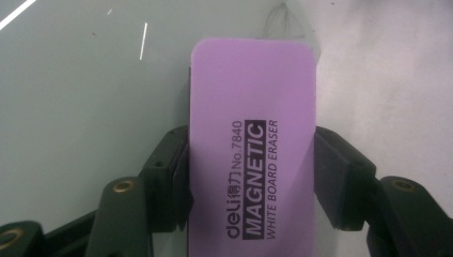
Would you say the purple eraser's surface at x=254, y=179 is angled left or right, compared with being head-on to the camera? Right
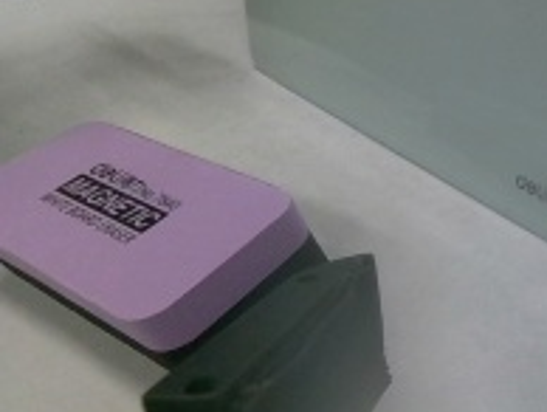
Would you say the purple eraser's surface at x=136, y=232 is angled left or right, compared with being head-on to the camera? Left
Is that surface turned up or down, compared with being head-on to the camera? Up
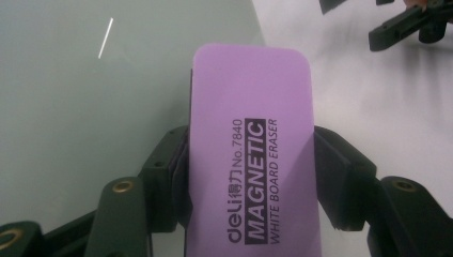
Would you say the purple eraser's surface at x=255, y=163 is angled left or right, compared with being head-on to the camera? Right
